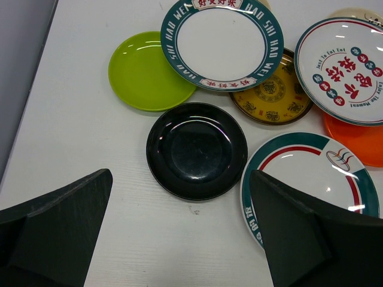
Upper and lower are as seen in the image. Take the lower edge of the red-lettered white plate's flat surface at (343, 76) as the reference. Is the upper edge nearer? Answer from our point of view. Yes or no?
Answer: no
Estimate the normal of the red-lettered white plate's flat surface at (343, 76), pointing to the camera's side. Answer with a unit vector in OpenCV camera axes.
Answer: [0.06, -0.27, -0.96]
